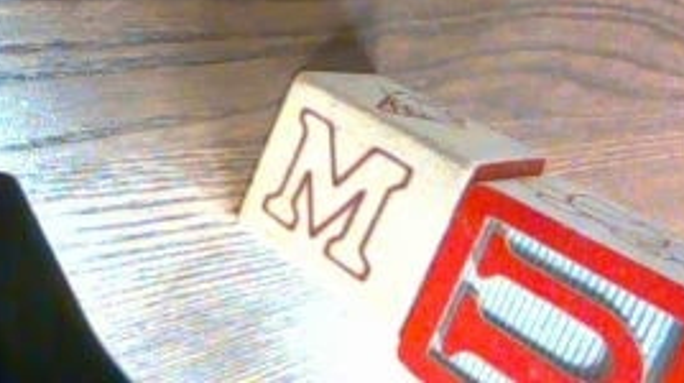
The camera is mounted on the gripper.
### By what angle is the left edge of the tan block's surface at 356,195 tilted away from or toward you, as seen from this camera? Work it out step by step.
Normal (right, down, forward): (-0.49, 0.08, -0.87)
Result: 28 deg away from me

